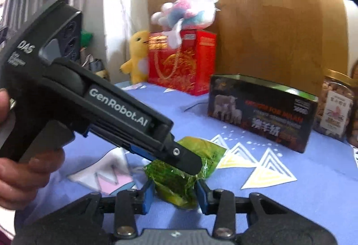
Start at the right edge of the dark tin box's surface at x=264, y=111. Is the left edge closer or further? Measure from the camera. Further.
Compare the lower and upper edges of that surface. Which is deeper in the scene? Lower.
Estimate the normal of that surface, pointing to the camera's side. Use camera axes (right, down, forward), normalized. [-0.73, 0.25, -0.64]
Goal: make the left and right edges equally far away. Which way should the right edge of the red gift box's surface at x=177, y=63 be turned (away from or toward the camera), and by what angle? Turn it away from the camera by 41°.
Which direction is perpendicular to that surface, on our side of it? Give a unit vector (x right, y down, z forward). [-0.65, 0.28, -0.70]
